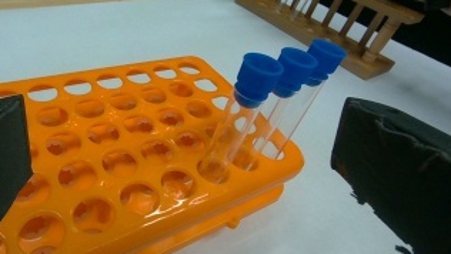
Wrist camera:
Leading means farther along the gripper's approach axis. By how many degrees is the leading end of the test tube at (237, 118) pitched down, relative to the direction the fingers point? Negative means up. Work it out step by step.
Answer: Ends: lower (207, 179); upper (267, 55)
Axis, upper to lower (right, down, forward): [-0.31, 0.68, 0.66]
Fingers: [-0.22, -0.39, 0.89]
Result: 67
